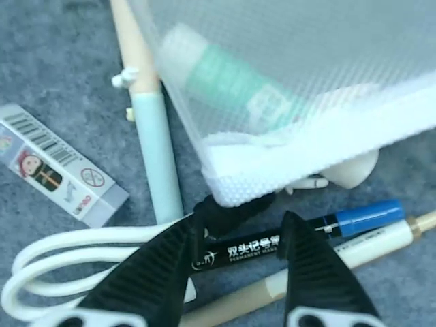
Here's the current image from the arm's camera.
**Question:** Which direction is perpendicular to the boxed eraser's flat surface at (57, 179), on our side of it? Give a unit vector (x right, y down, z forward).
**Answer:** (-0.09, 0.35, -0.93)

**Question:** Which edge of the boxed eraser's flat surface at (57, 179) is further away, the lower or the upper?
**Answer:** the lower edge

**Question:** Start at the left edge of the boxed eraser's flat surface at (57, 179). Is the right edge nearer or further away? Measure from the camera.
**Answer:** nearer

